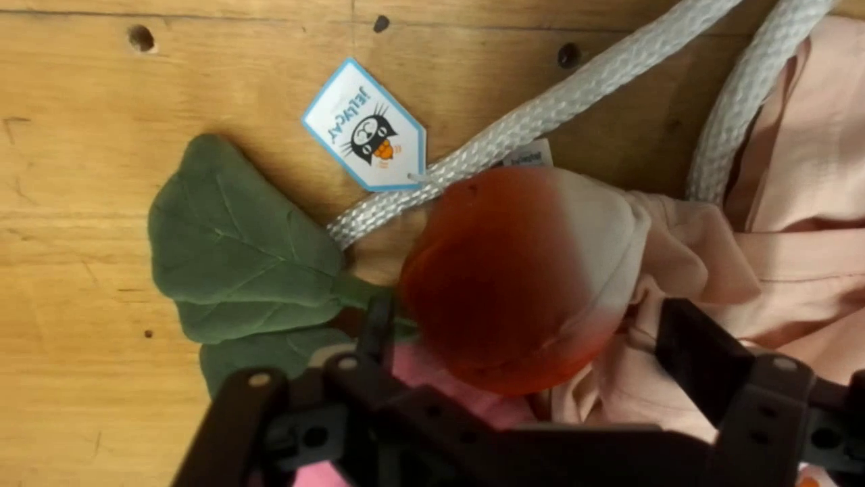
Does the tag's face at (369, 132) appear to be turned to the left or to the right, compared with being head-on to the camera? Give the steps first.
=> Normal (right, down, forward): x=-0.08, y=0.36, z=-0.93
Result: To the left.
